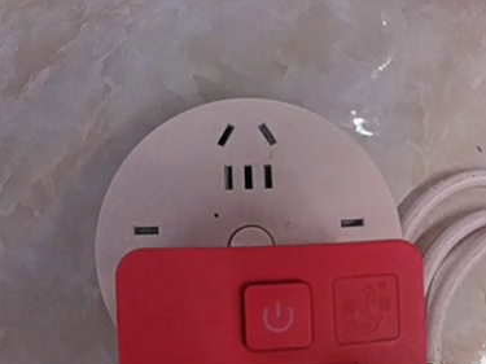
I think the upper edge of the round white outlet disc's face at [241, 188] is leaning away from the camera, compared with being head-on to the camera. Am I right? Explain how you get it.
Normal (right, down, forward): [0.03, -0.22, -0.97]
Result: Yes

